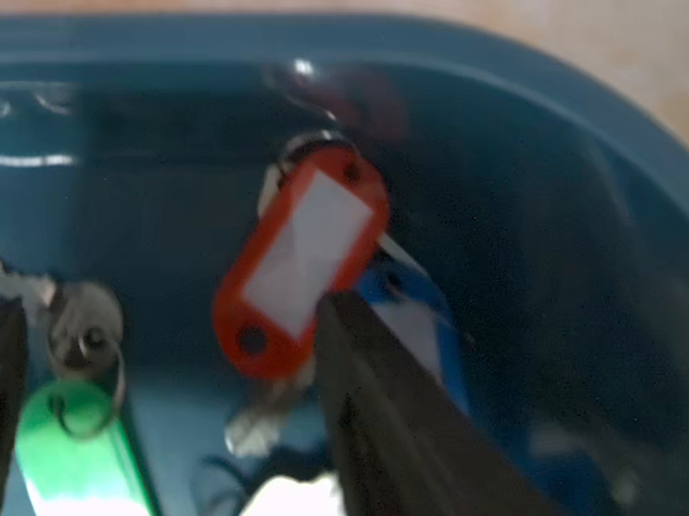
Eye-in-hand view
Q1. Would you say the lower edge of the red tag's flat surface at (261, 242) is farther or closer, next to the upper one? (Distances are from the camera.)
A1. Farther

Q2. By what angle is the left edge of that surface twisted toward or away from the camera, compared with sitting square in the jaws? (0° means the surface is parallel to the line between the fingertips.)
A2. 5° away

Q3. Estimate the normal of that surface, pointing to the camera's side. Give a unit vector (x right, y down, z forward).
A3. (0.23, 0.18, -0.96)

